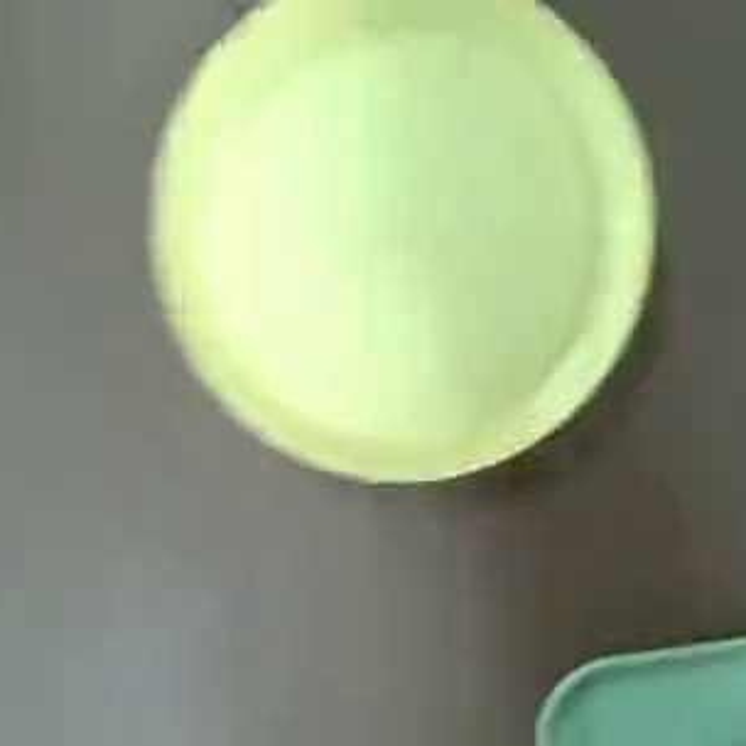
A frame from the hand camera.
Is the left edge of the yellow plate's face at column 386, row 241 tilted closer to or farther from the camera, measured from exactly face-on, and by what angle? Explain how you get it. Normal (right, down, forward): (-0.03, -0.04, -1.00)
Result: farther from the camera by 1°
